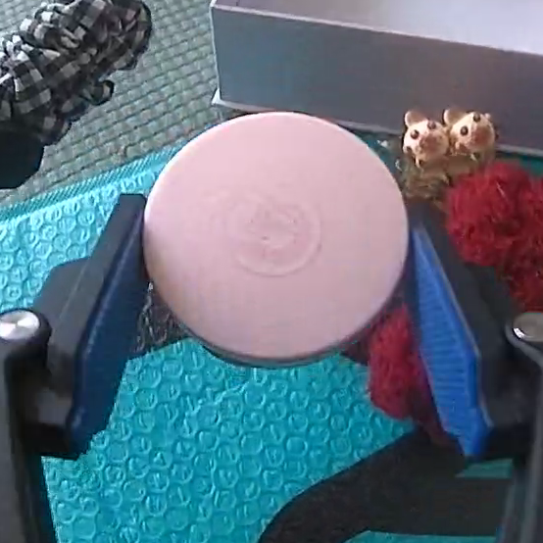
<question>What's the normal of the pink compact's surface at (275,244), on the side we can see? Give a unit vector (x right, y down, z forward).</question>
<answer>(-0.05, -0.24, -0.97)</answer>
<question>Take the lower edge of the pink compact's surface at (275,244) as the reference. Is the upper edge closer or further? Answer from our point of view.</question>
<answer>further</answer>
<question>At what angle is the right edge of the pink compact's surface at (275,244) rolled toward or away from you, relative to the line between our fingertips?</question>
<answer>toward by 3 degrees</answer>
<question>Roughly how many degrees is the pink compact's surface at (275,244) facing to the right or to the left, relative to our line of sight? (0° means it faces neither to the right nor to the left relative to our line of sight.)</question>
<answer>left by 3 degrees</answer>
